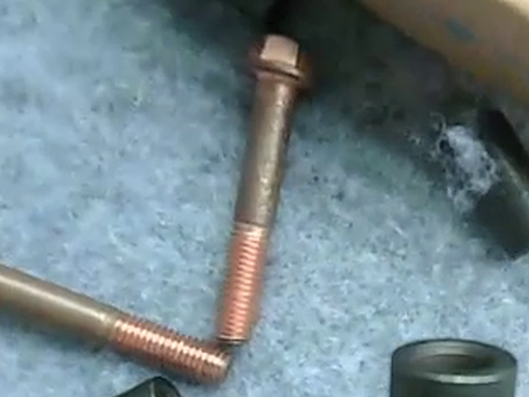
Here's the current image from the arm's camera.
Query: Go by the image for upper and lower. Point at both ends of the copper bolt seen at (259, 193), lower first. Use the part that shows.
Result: (231, 344) and (287, 37)
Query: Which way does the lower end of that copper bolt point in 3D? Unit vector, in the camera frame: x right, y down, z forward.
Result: (-0.19, 0.98, -0.01)
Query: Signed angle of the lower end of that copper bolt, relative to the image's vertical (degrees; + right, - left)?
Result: -10
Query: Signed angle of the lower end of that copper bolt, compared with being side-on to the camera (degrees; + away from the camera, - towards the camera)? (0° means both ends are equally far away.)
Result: -1
